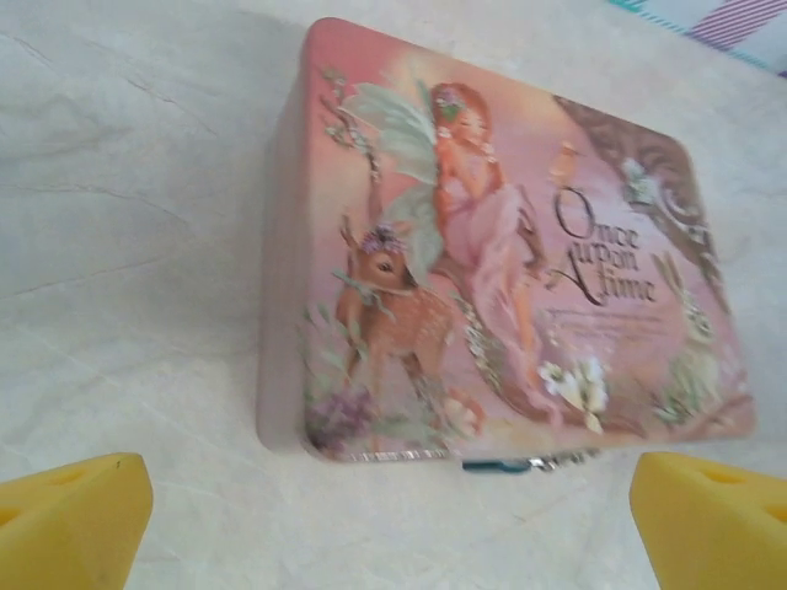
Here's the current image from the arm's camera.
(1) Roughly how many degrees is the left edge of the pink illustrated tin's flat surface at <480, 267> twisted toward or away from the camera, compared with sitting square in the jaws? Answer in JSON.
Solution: {"direction": "toward", "degrees": 26}
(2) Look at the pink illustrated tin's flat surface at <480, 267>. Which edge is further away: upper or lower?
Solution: upper
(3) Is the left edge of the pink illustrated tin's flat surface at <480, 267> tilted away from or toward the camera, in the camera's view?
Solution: toward
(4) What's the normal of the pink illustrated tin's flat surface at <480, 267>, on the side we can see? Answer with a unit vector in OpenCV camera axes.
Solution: (0.45, -0.28, -0.85)
